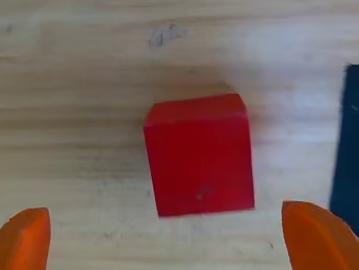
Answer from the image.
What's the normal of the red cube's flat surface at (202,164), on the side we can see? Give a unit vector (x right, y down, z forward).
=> x=-0.04, y=0.27, z=-0.96
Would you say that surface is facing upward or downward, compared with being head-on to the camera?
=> Downward.
